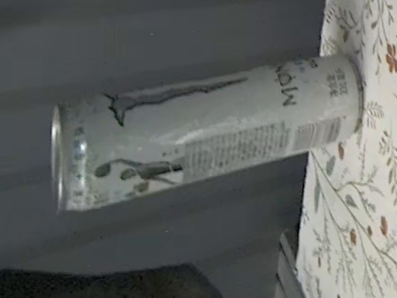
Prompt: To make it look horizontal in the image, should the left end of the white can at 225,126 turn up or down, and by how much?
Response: Turn it 14° up

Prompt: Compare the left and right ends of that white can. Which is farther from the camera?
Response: Right

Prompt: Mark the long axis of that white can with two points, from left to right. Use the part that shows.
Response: 51,171 and 362,91

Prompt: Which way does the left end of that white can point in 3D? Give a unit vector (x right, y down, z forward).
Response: [-0.97, 0.18, -0.17]

